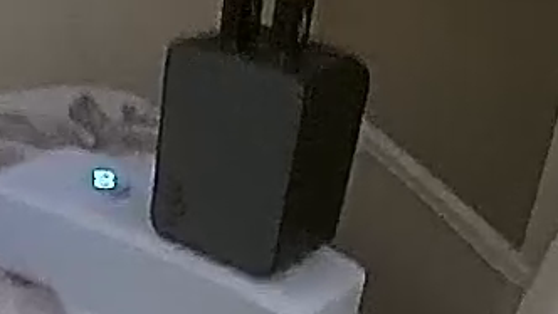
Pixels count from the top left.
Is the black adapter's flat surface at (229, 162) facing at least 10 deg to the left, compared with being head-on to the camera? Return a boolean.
True
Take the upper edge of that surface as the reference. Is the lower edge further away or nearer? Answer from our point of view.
Further away
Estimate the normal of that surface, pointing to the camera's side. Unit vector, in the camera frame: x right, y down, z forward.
x=-0.43, y=0.28, z=-0.86
